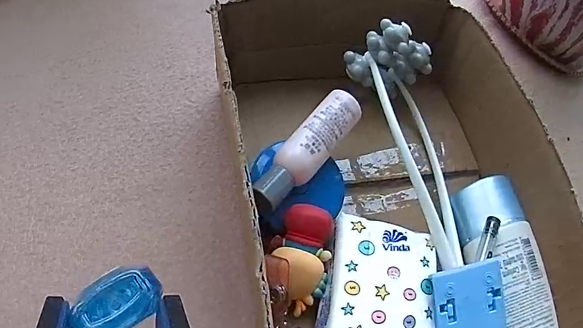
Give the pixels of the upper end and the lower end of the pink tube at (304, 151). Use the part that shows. (351, 95) and (254, 207)
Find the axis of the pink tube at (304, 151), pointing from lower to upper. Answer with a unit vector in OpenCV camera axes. [0.63, -0.69, 0.35]
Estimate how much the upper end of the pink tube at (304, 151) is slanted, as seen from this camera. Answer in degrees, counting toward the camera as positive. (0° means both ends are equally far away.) -24
